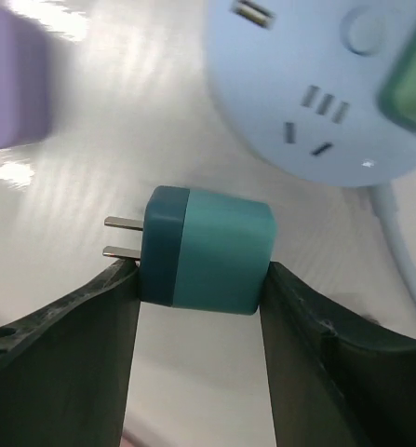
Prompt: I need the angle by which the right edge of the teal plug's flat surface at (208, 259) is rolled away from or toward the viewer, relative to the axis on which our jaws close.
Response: away by 2 deg

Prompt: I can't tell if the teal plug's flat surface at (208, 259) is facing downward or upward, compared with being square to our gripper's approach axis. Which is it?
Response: up

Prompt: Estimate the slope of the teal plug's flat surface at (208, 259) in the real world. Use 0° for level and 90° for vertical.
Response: 3 deg

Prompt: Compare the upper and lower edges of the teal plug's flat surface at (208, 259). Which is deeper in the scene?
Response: lower

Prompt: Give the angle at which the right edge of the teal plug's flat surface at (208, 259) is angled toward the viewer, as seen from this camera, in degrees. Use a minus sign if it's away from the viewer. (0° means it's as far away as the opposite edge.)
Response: -2

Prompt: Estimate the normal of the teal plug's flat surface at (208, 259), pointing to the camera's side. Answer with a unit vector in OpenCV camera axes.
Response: (0.03, 0.36, -0.93)

